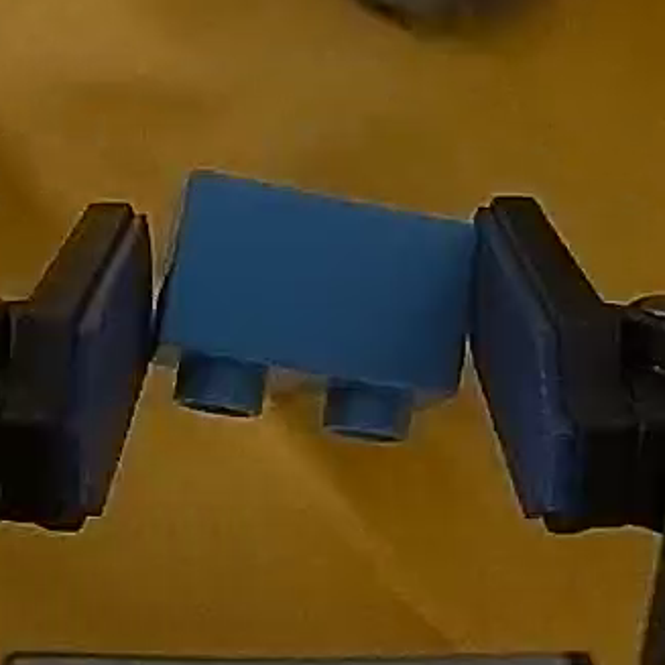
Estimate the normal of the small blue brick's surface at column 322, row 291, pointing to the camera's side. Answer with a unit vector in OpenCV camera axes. [0.02, 0.04, -1.00]
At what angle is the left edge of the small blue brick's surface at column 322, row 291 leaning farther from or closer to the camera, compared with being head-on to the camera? Closer by 1°.
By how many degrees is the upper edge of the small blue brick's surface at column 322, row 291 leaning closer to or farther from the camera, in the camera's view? Closer by 1°.
